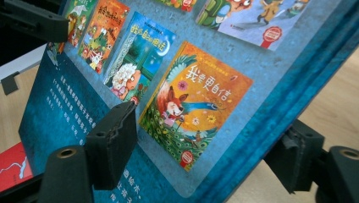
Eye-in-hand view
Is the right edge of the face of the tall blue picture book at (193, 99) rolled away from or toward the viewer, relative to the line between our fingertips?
Toward the viewer
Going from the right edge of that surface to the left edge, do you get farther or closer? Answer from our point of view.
Farther
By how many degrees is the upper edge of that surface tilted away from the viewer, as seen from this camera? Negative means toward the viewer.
3
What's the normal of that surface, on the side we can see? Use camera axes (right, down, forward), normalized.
(-0.52, -0.04, -0.85)
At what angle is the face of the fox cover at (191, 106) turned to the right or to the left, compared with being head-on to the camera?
To the left by 28 degrees
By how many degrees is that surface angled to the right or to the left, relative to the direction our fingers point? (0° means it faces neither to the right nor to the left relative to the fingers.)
To the left by 34 degrees
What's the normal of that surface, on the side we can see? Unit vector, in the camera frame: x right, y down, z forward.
(-0.52, -0.05, -0.85)
